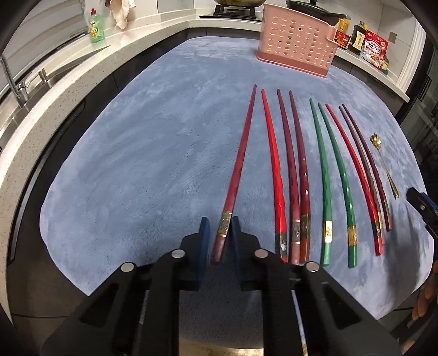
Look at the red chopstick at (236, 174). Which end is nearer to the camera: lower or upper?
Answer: the lower end
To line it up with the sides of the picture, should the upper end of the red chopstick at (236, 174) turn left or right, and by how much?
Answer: turn it left by 13°
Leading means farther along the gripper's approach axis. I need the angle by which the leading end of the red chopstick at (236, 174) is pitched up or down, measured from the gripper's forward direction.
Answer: up by 44°
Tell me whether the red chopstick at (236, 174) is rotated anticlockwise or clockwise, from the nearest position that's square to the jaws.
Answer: clockwise
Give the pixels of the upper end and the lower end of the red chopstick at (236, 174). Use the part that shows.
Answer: (255, 84) and (214, 263)
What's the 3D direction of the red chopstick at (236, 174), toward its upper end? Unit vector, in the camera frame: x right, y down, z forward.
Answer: x=0.24, y=-0.84, z=0.49
